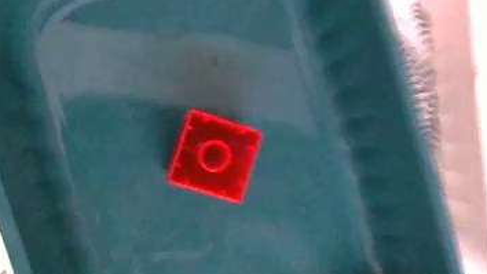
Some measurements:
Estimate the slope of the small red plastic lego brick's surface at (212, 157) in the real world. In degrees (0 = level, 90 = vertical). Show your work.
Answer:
Normal (right, down, forward): [0.07, -0.04, -1.00]
Up: [0.17, -0.04, -0.99]
Result: 5°
